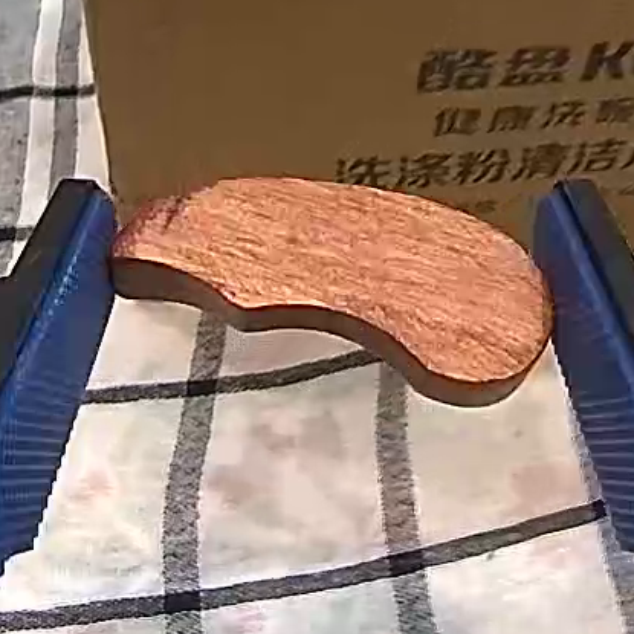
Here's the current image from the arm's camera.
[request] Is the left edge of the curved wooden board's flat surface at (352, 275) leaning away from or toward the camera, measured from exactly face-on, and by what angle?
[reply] 2° toward the camera
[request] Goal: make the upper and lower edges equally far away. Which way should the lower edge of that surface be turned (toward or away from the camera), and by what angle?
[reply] turn it 24° away from the camera
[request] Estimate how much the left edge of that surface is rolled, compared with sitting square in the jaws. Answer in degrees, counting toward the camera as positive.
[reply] -1
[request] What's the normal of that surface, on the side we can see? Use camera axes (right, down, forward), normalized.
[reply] (-0.01, -0.36, -0.93)
